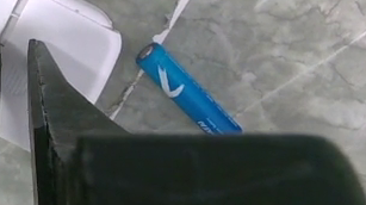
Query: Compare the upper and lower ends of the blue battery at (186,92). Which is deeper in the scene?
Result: lower
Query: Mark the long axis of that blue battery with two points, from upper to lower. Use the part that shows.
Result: (143,49) and (232,140)
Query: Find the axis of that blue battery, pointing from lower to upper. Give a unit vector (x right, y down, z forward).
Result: [-0.63, -0.65, -0.42]
